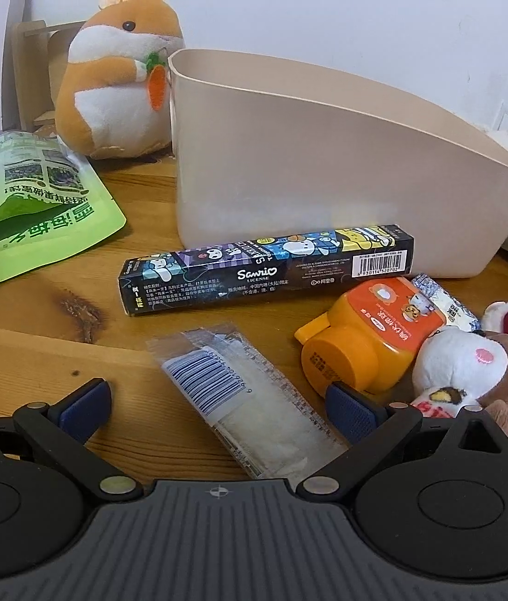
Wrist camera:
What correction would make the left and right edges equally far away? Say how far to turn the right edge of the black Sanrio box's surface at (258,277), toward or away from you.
turn it toward me by 10°
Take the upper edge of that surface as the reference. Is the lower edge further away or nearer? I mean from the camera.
further away
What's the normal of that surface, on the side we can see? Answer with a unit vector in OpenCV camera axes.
(0.14, 0.51, -0.85)
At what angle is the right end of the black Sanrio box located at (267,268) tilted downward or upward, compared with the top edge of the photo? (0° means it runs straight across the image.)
upward by 9°
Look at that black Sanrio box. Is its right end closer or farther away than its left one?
farther away
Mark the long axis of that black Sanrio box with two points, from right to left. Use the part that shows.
(414,247) and (119,292)
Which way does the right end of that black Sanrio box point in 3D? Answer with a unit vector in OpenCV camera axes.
(0.98, -0.16, 0.07)
